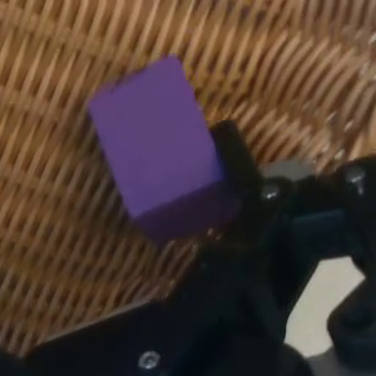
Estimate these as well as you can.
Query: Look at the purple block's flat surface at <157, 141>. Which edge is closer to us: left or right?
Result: Right.
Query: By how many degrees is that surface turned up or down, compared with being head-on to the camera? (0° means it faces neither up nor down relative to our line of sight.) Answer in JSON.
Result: {"direction": "up", "degrees": 16}
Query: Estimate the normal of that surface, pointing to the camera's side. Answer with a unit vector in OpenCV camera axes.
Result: (-0.15, -0.21, -0.97)
